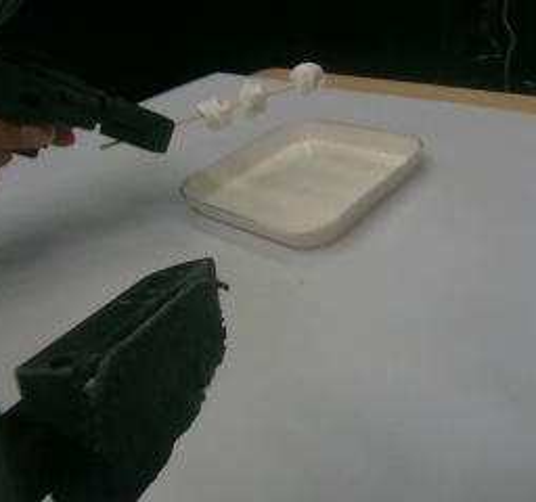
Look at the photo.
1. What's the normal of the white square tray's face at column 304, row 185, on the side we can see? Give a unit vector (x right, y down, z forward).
[-0.27, -0.79, -0.56]
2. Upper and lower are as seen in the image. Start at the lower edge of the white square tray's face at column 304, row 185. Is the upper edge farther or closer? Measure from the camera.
Farther.
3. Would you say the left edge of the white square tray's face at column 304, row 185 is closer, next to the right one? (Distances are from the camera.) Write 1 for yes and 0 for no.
0
